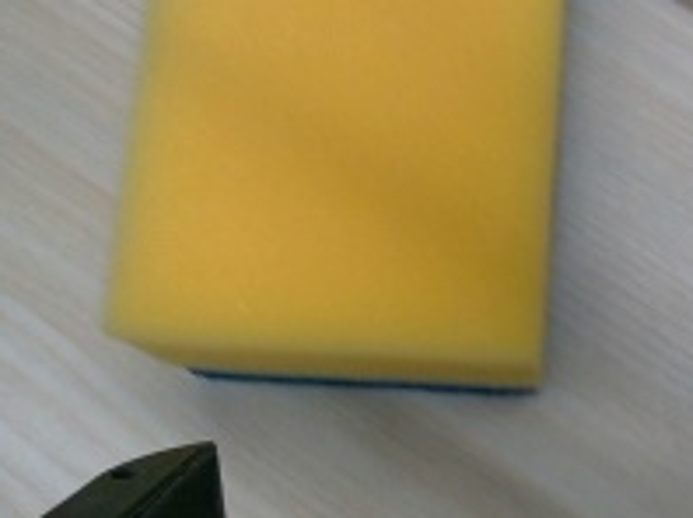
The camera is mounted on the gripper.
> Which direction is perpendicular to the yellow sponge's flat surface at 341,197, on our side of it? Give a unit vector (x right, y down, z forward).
[-0.23, -0.34, -0.91]
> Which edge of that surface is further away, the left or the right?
The left edge.
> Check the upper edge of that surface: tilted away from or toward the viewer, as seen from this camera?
Away from the viewer.
